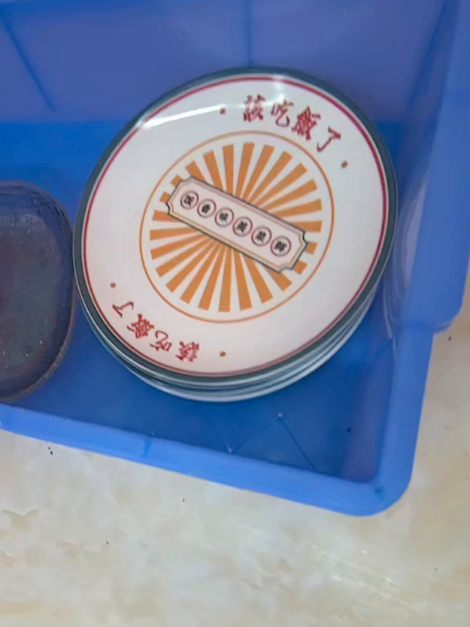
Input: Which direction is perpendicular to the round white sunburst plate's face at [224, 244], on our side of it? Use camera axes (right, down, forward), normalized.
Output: x=-0.09, y=-0.38, z=-0.92
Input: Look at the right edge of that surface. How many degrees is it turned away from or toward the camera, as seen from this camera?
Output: 8 deg toward
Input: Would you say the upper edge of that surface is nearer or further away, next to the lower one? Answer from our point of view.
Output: further away
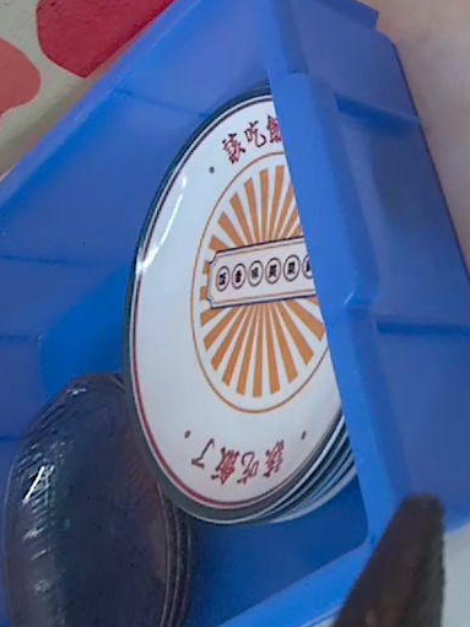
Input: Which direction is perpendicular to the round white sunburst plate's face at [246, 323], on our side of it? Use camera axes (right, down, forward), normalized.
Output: x=-0.80, y=-0.08, z=-0.60
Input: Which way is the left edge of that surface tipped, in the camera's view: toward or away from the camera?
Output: away
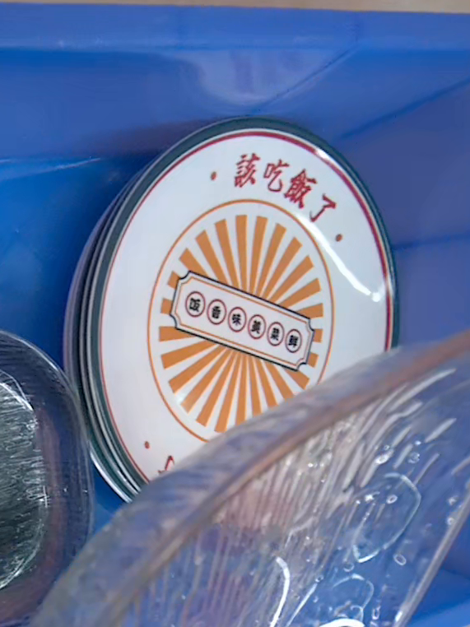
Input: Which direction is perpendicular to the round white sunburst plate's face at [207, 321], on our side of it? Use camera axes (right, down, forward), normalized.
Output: x=0.66, y=-0.05, z=-0.75
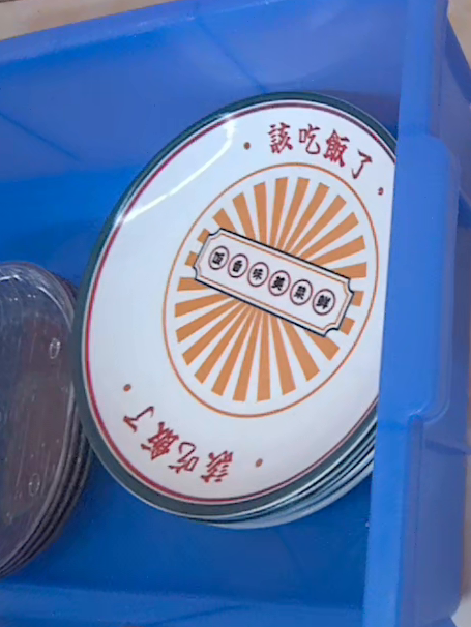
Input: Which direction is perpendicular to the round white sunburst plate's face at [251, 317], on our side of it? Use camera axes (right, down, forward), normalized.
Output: x=-0.58, y=-0.29, z=-0.76
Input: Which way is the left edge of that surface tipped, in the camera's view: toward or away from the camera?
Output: away
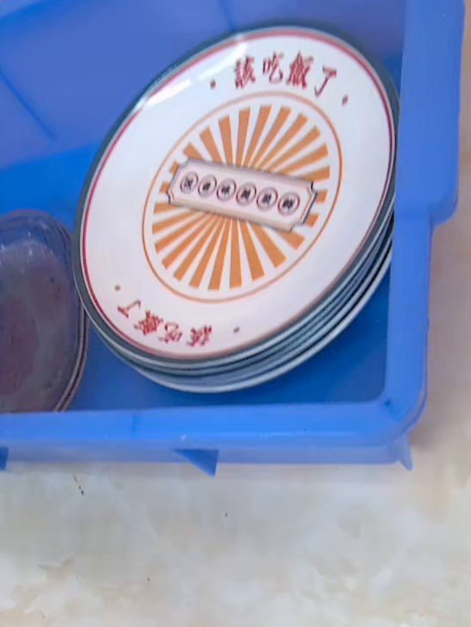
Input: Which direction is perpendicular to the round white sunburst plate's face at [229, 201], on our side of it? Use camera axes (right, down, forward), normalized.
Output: x=-0.35, y=-0.45, z=-0.82
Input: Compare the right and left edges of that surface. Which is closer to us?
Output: right
